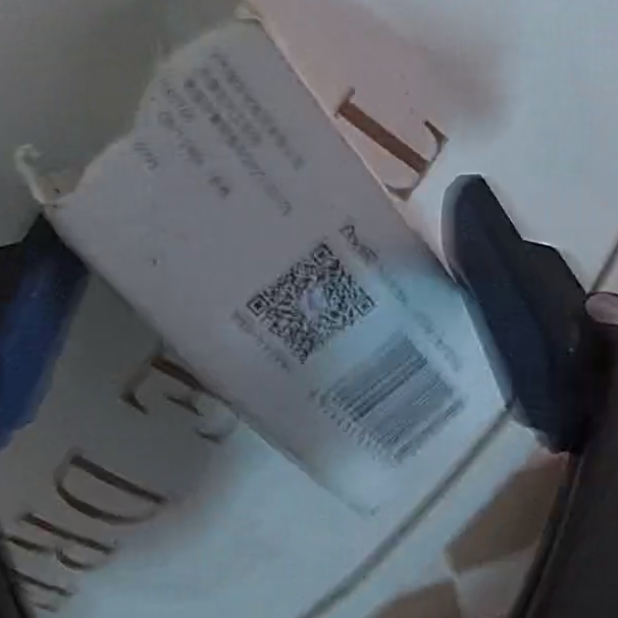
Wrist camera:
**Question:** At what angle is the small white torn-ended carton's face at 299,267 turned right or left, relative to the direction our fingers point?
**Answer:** 14° right

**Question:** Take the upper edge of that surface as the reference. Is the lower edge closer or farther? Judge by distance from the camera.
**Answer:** Farther

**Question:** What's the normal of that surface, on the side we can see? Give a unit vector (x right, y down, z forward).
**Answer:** (0.31, 0.39, -0.87)

